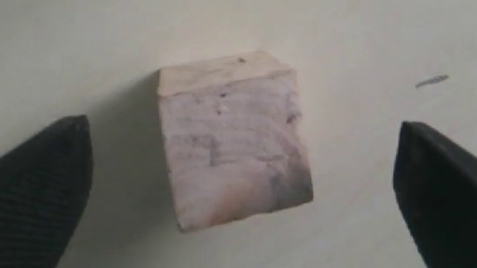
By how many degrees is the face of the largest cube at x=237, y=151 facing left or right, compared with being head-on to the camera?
Right by 8 degrees
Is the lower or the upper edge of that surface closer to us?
Upper
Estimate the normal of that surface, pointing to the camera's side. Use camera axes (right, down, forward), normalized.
(0.13, 0.33, -0.93)
